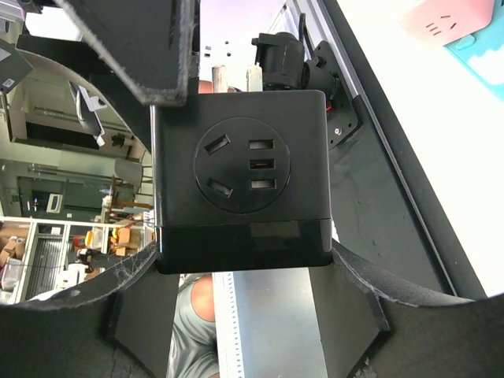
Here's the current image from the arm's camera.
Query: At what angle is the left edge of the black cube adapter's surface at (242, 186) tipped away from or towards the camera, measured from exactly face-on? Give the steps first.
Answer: Normal (right, down, forward): (0.07, 0.03, -1.00)
Result: 2 deg towards
